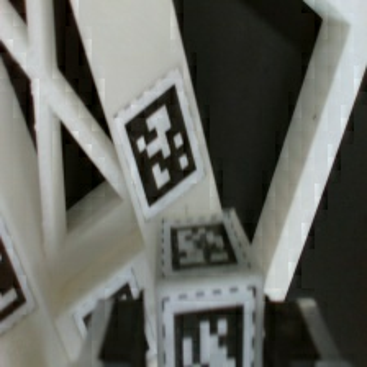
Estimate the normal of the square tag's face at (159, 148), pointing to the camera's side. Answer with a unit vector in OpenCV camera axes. (0.03, 0.30, -0.95)
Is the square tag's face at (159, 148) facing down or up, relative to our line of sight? Down.
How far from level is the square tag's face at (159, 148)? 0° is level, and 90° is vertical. 8 degrees.
